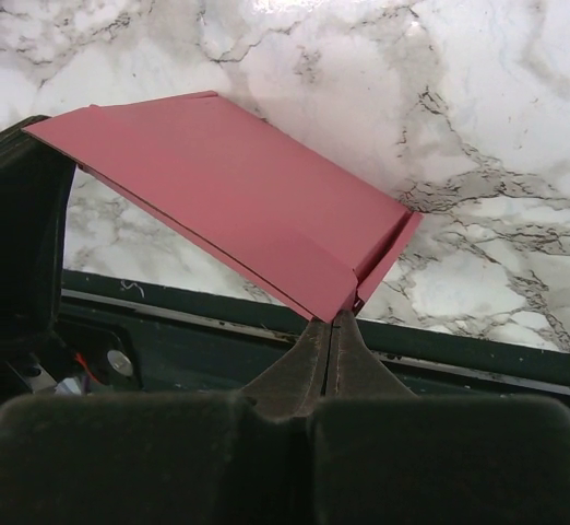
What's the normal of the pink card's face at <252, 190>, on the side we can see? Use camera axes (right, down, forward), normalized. x=0.33, y=-0.71, z=-0.62
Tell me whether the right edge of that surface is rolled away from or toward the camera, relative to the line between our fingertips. Away
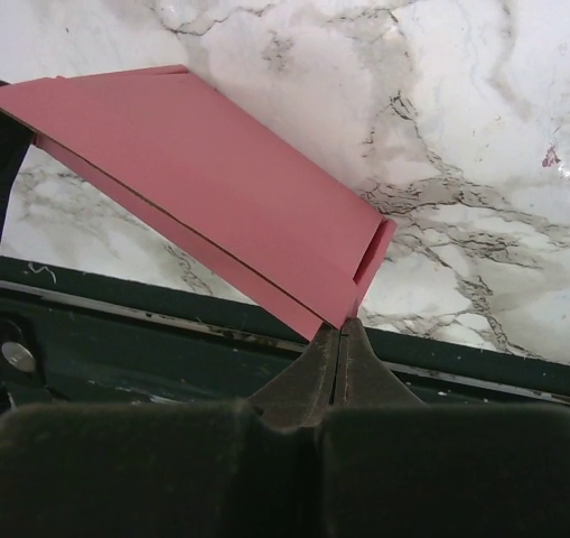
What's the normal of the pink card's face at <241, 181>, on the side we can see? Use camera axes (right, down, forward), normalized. x=0.46, y=-0.70, z=-0.55
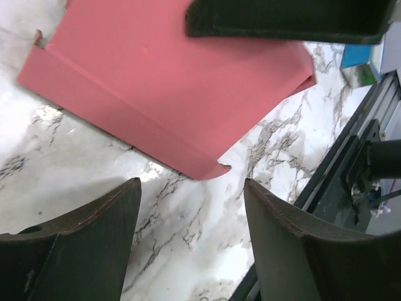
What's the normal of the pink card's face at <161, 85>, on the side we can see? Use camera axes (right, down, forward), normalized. x=0.14, y=0.63, z=-0.76
